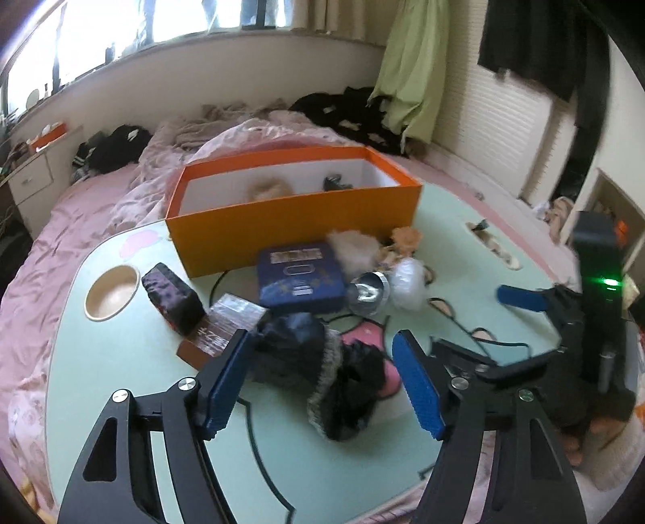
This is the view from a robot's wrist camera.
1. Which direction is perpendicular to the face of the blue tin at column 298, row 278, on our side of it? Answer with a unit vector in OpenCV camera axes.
[0.02, -0.73, -0.69]
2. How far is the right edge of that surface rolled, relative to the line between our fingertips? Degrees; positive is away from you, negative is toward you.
0
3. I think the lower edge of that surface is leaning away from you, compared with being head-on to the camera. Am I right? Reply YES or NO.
NO
